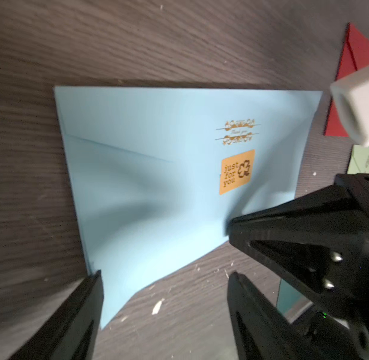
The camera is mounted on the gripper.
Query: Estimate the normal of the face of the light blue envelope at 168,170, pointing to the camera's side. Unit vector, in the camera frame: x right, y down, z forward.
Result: [0.63, 0.24, -0.74]
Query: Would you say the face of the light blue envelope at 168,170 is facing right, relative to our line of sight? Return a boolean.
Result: True
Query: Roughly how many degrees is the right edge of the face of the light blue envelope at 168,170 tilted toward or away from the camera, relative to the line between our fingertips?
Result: 33 degrees away
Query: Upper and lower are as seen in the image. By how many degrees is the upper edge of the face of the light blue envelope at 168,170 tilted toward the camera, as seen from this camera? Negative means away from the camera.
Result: 15
